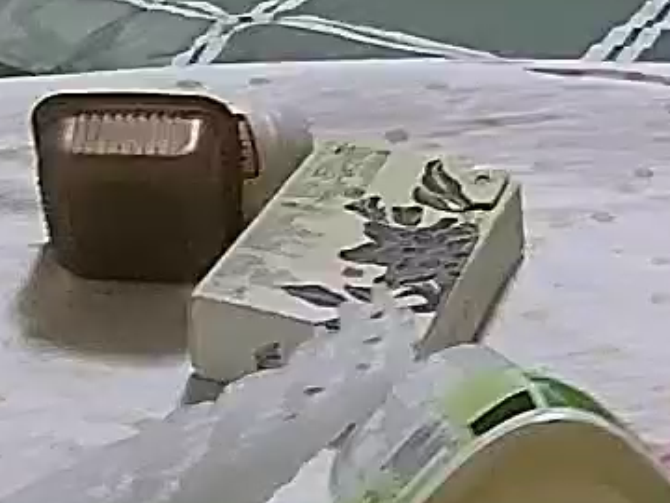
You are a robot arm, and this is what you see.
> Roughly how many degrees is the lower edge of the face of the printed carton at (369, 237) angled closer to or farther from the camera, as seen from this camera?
closer by 59 degrees
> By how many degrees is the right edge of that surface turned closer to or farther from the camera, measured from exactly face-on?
farther by 6 degrees
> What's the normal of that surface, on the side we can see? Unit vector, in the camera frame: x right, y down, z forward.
x=0.04, y=-0.85, z=-0.52
